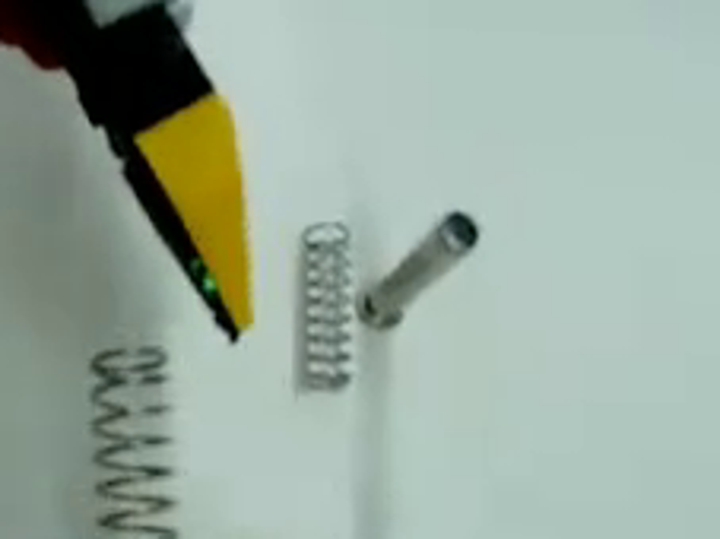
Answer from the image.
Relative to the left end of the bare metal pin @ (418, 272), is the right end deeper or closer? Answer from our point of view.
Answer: closer
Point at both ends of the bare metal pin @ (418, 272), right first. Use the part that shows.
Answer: (471, 220) and (363, 322)
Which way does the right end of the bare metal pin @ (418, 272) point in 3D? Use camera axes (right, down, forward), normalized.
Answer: [0.36, -0.40, -0.85]
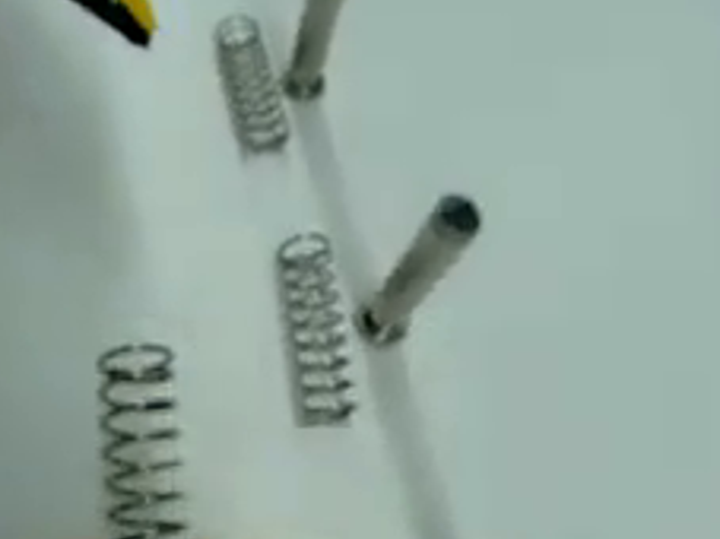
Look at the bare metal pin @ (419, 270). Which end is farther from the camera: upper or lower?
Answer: lower
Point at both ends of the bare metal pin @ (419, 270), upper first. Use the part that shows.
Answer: (469, 199) and (368, 340)
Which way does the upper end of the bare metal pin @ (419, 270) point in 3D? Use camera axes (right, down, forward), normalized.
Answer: [0.27, -0.47, -0.84]
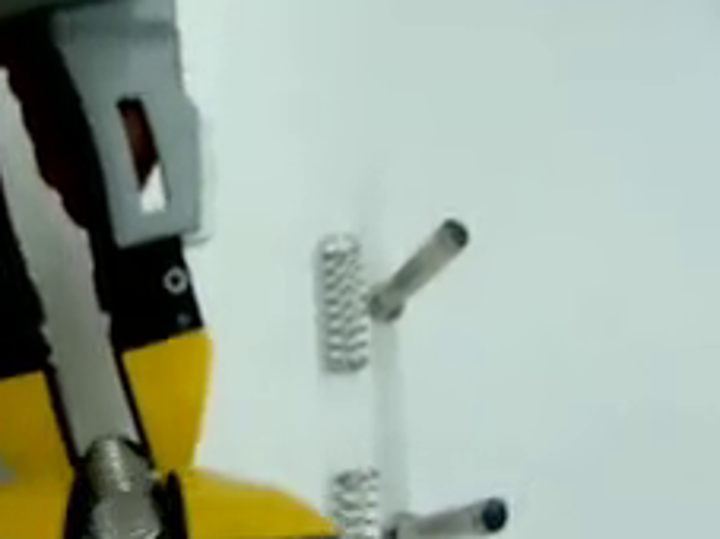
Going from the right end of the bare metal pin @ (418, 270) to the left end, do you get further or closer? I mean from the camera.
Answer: further
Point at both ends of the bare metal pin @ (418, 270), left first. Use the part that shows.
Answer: (372, 315) and (463, 225)
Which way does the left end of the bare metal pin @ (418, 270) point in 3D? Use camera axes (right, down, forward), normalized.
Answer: [-0.38, 0.43, 0.82]
